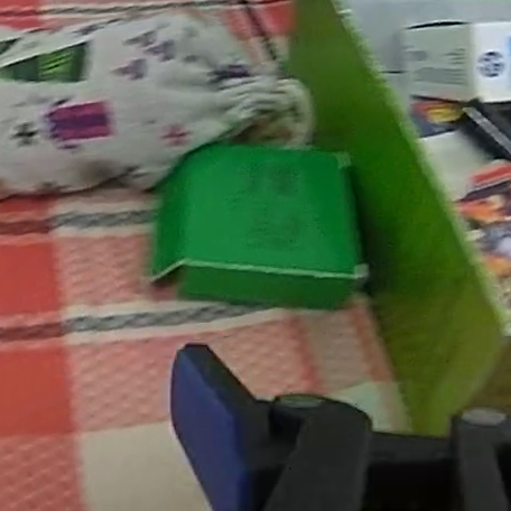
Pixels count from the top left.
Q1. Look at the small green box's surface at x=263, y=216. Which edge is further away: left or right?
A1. right

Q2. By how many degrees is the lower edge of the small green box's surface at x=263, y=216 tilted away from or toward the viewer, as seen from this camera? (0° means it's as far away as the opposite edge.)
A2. toward by 41°

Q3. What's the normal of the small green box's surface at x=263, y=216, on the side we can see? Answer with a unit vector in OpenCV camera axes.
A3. (0.14, -0.62, -0.77)

